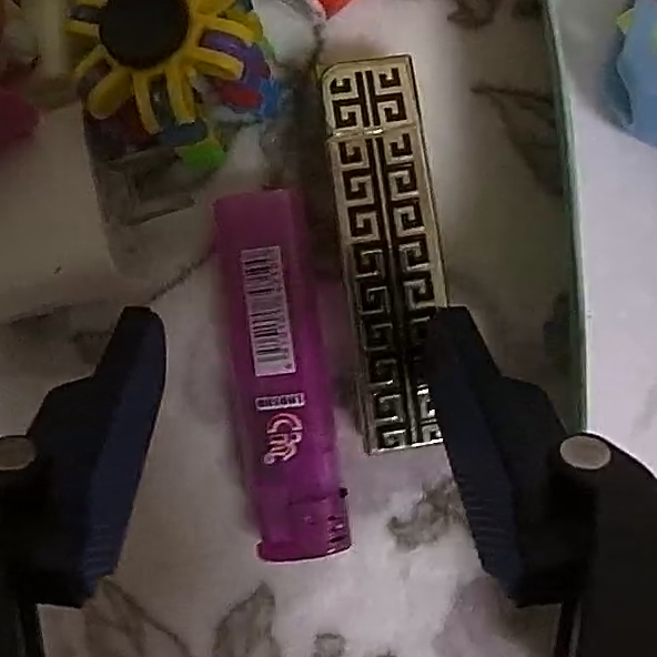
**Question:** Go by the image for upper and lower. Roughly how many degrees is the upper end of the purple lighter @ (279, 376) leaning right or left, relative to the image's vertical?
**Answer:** left by 7 degrees

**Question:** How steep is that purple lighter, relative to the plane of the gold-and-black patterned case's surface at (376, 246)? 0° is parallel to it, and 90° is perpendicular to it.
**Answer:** 1 degree

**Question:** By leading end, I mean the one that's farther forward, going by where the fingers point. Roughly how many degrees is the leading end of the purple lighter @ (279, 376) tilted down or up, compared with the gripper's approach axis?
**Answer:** up by 63 degrees

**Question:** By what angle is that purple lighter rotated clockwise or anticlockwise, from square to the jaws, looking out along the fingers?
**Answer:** anticlockwise by 8 degrees

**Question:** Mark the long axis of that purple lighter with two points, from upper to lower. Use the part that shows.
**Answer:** (257, 191) and (302, 559)

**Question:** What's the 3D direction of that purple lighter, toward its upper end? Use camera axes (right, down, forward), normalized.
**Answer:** [-0.12, -0.99, -0.06]

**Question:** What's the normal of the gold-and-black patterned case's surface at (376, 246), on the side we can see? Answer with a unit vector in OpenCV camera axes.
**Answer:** [-0.08, 0.06, -0.99]

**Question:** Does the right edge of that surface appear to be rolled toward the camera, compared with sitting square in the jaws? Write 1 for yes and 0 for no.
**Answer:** 1

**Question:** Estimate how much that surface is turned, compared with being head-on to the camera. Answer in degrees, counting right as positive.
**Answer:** -1

